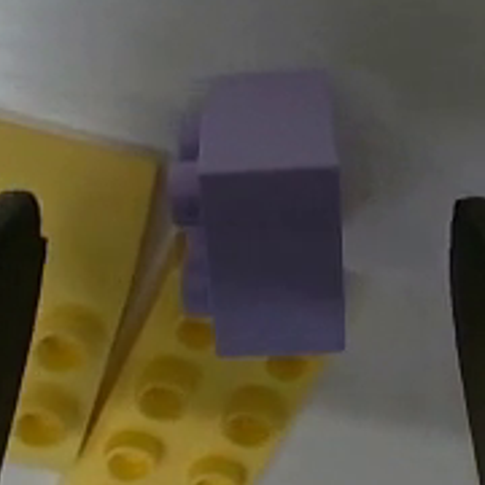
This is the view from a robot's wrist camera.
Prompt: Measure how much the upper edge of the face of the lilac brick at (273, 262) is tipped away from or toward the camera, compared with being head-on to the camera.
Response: toward by 34°

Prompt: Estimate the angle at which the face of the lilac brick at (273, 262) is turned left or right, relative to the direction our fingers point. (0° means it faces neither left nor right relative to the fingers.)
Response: right by 3°

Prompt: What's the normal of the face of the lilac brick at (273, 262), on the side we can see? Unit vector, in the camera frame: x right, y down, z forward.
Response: [0.01, 0.55, -0.84]

